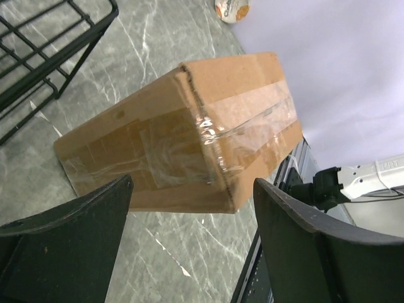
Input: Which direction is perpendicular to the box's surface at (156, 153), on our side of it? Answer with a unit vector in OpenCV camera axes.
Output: [-0.57, 0.34, -0.75]
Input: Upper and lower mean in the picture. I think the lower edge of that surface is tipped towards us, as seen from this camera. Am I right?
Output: No.
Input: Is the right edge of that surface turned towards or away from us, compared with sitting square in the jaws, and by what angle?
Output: 34° towards.
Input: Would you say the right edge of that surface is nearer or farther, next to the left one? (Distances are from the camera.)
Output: Nearer.
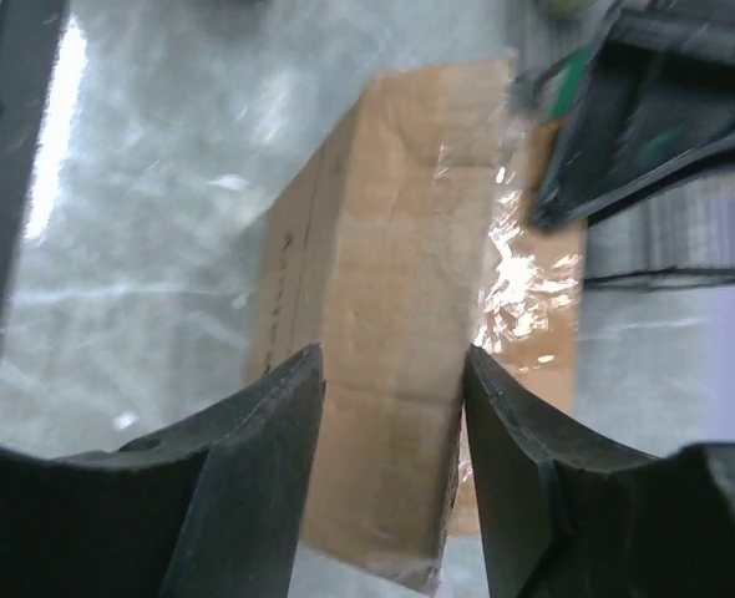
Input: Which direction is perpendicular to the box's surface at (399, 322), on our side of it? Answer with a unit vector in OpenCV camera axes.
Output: [-0.23, -0.19, -0.96]
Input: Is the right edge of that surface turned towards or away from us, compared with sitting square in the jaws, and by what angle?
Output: 8° towards.
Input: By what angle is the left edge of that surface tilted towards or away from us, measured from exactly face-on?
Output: 10° away.
